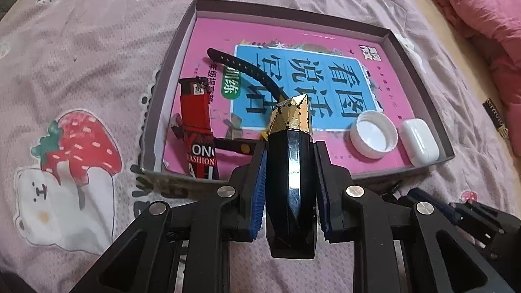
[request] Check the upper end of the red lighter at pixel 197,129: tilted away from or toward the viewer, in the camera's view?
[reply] Toward.
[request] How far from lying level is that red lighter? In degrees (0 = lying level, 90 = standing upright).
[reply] 33°.
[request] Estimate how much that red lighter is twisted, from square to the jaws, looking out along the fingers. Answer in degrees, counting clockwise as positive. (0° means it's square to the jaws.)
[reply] -4
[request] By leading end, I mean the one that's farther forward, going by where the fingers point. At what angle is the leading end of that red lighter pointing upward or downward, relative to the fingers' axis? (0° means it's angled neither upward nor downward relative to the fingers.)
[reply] Up by 74°.
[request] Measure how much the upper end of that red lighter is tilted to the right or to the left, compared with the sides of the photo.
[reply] Left by 6°.
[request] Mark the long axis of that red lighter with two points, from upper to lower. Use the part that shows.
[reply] 194,77 and 204,180
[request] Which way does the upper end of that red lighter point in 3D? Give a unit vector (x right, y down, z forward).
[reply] x=-0.07, y=-0.97, z=-0.23
